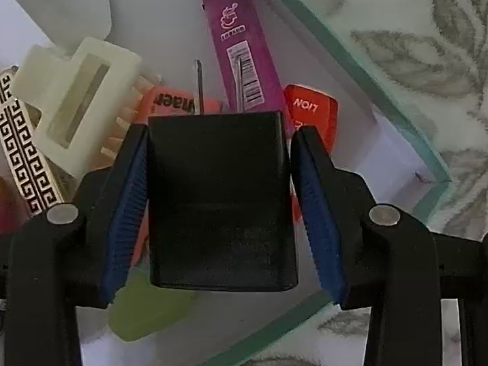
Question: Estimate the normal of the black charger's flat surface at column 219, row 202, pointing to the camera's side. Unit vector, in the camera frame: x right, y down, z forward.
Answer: [-0.10, -0.09, -0.99]

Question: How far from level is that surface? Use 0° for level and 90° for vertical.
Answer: 4 deg

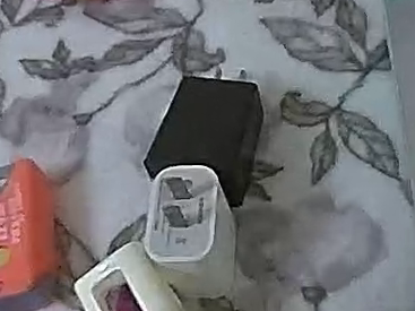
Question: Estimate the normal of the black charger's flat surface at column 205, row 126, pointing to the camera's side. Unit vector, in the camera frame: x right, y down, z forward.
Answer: [-0.21, -0.59, -0.78]

